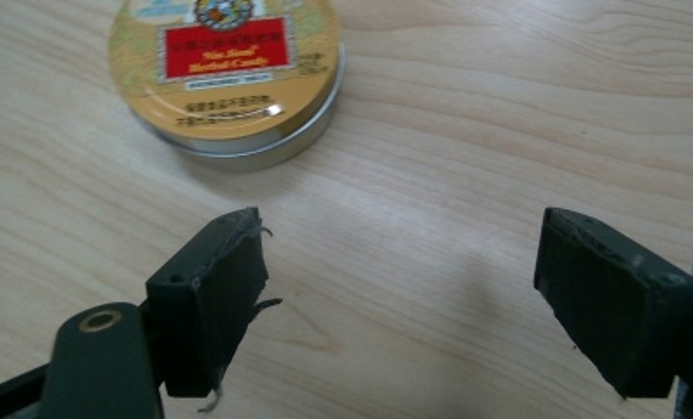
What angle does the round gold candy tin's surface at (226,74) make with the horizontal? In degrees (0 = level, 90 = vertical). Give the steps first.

Normal (right, down, forward): (0.00, -0.29, -0.96)
Up: (-0.01, -0.29, -0.96)
Result: 1°

